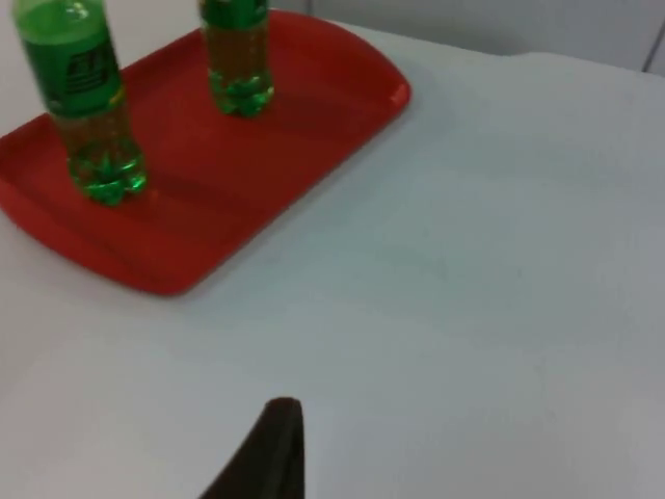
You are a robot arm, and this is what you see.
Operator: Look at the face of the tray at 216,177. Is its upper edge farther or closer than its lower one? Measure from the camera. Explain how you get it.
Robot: Normal (right, down, forward): x=0.01, y=-0.67, z=-0.74
Result: farther
